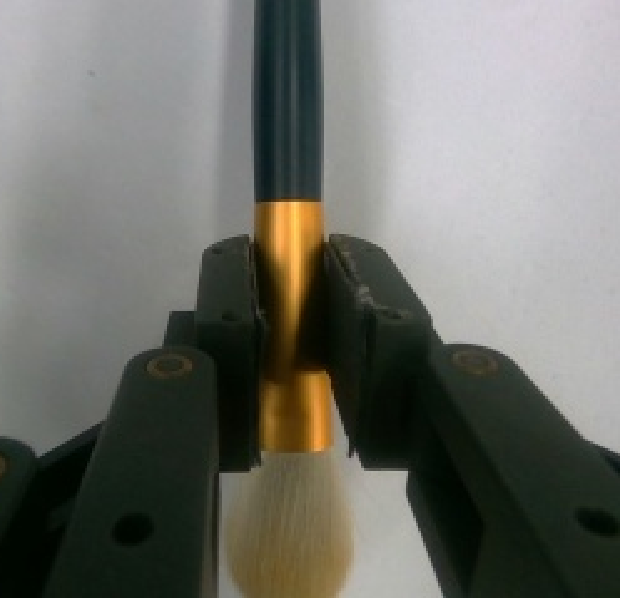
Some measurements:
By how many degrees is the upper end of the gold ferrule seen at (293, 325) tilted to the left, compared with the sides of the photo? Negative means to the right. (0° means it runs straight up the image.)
3

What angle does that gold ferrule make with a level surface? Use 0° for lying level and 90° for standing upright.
2°

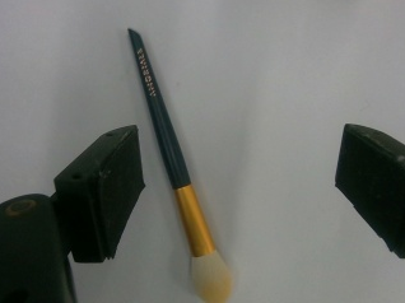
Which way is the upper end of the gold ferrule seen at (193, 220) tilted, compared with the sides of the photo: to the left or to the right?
left

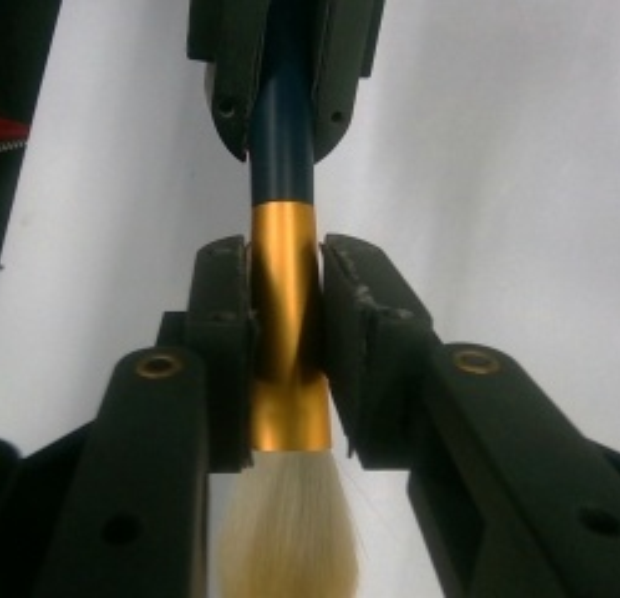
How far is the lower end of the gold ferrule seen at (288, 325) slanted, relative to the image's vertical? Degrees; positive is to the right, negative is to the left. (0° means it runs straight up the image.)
2

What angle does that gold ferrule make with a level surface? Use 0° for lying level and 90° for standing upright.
1°

